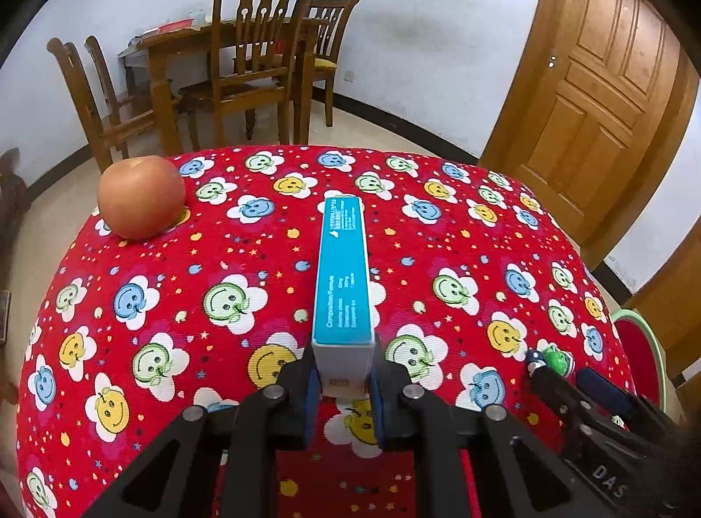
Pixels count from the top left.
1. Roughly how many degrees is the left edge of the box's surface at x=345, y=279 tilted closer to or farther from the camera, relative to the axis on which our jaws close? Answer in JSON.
{"direction": "farther", "degrees": 4}
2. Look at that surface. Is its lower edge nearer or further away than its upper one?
Nearer.
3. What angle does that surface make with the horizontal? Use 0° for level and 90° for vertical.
12°.
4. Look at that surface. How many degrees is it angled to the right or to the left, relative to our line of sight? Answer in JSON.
{"direction": "left", "degrees": 5}
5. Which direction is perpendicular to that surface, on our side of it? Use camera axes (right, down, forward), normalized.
[-0.05, -0.71, -0.70]
